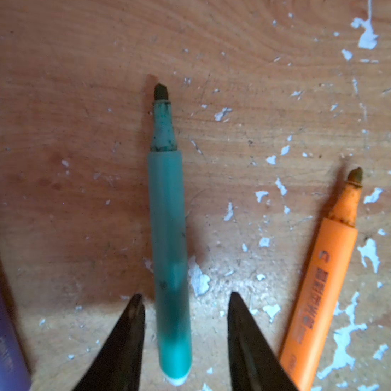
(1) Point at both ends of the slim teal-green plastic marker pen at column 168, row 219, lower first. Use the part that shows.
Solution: column 176, row 386 and column 162, row 83
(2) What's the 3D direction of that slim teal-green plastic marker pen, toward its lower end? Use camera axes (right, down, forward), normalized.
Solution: [0.04, 0.98, 0.17]
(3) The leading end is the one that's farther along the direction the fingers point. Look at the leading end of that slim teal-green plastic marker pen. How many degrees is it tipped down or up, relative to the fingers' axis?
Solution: 67 degrees up.
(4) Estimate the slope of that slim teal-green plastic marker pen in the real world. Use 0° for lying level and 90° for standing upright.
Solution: 2 degrees.
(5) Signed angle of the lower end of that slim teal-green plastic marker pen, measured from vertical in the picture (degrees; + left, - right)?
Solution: -3
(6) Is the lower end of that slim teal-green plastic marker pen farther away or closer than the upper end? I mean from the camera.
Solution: Farther away.
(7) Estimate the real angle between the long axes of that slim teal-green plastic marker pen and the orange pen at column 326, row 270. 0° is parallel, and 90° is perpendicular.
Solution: 19 degrees.
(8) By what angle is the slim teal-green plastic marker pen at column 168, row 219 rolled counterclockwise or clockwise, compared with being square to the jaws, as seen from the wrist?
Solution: 3 degrees counterclockwise.
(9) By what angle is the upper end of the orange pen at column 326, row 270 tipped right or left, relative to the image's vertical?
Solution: 17 degrees right.
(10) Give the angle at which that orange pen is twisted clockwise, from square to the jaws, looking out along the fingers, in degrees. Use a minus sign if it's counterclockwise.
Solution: 18
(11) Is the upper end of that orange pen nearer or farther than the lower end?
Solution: Nearer.
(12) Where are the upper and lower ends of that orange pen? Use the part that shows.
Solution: column 358, row 167 and column 292, row 384
